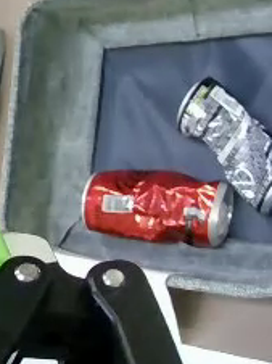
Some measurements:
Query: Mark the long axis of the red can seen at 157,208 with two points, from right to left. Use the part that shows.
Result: 231,214 and 82,200
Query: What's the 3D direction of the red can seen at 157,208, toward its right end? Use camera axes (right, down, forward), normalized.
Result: (0.94, 0.09, -0.34)
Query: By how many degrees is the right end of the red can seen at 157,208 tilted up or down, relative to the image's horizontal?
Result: down by 5 degrees
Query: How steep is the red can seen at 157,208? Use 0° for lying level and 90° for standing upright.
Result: 5 degrees
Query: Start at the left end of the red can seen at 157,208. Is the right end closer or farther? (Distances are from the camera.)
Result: closer
